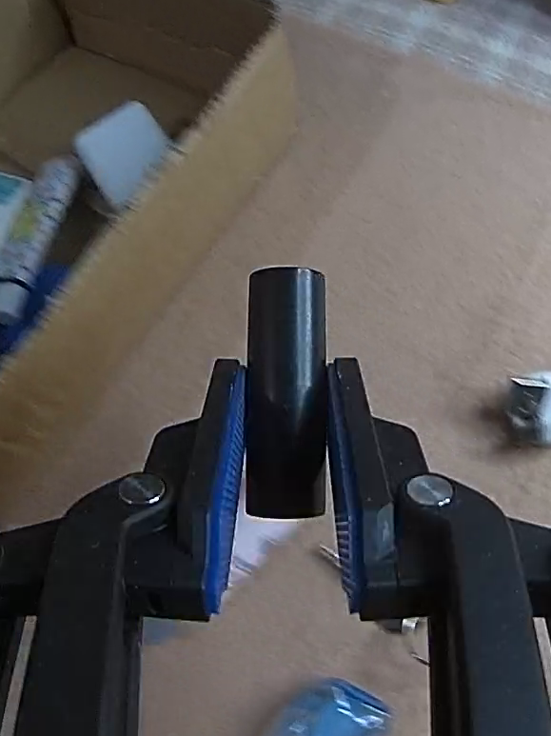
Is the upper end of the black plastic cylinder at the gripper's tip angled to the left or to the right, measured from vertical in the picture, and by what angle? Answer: 2° to the right
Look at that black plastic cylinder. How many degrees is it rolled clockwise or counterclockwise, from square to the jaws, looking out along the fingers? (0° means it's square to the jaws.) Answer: 2° clockwise
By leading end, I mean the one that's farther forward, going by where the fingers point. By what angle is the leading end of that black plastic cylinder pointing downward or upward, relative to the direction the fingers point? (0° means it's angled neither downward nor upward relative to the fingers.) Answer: 60° upward
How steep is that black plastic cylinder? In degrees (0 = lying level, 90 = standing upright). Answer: 16°
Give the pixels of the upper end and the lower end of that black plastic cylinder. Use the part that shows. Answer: x=292, y=267 and x=283, y=519
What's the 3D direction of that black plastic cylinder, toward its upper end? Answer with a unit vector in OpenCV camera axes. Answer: [0.04, -1.00, 0.03]
